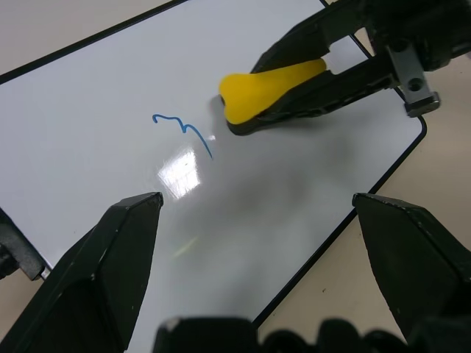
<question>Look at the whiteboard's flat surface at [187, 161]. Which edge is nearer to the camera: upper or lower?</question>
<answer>the lower edge</answer>
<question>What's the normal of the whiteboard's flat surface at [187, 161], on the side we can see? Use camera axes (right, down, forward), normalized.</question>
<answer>(0.28, -0.27, -0.92)</answer>
